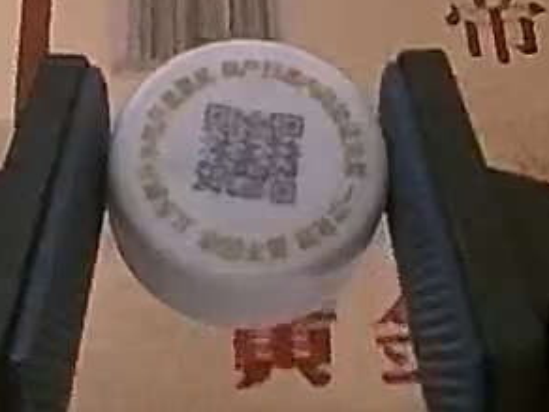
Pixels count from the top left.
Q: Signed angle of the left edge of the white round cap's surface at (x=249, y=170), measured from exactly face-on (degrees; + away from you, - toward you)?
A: -5
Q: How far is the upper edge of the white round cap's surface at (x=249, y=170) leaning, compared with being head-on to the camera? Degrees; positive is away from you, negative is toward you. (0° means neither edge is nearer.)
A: 11
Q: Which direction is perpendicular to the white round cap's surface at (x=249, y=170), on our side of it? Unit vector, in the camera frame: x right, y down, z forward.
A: (0.11, -0.17, -0.98)
